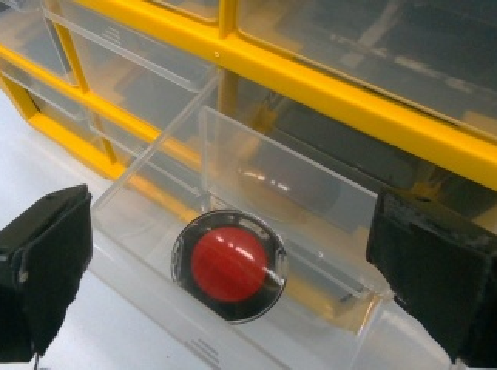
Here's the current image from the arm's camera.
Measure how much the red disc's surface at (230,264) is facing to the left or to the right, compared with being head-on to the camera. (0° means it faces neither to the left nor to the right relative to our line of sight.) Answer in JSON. {"direction": "left", "degrees": 4}
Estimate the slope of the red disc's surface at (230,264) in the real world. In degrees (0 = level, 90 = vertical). 14°
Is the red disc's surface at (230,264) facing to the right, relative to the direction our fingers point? No
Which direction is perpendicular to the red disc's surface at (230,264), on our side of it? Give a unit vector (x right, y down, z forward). x=-0.02, y=-0.33, z=-0.94
